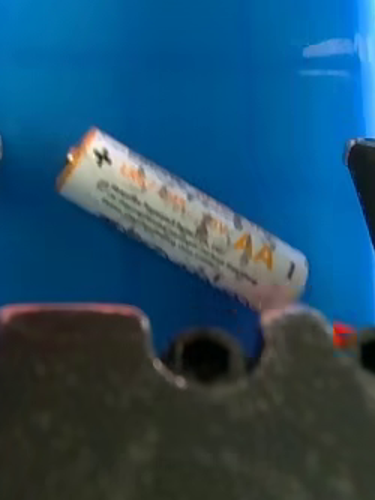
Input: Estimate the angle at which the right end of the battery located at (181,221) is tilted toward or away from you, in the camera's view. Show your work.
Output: Ends: right (302,294); left (68,152)
Axis, left to right (right, down, forward): (0.80, 0.47, 0.38)
Result: 22° away
